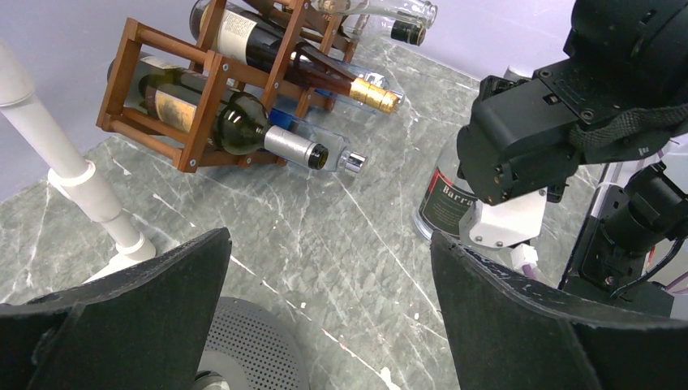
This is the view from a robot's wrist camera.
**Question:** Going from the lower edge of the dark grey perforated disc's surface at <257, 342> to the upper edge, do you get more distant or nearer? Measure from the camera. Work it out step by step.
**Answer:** Normal (right, down, forward): (0.04, -0.59, -0.81)
Result: More distant

